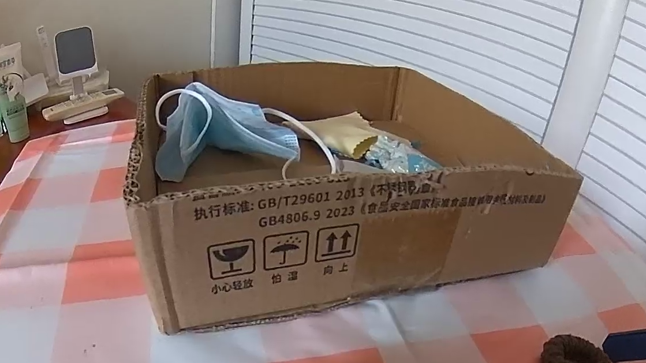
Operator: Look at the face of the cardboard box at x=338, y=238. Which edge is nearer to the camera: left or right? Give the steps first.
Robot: Normal (right, down, forward): x=0.34, y=0.46, z=-0.82
Result: Left.
